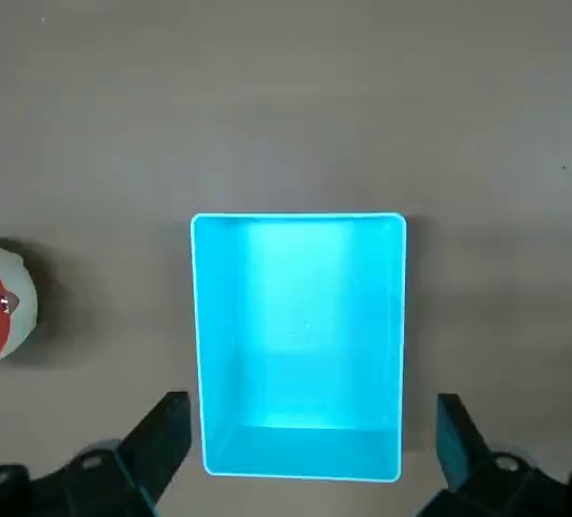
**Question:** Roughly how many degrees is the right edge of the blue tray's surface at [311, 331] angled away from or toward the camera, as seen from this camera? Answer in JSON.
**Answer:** {"direction": "toward", "degrees": 7}

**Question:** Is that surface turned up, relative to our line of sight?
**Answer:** No

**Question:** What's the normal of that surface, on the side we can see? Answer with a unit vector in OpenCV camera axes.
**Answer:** [-0.18, 0.12, -0.98]

